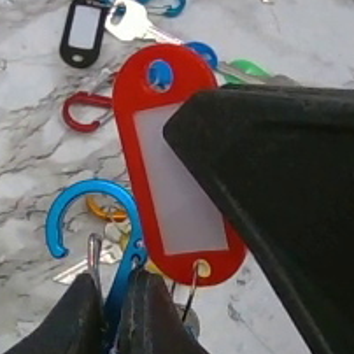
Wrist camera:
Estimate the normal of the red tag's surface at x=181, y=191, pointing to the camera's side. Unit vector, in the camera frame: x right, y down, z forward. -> x=-0.24, y=0.21, z=-0.95
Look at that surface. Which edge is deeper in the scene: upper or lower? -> the lower edge
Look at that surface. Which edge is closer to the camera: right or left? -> the right edge
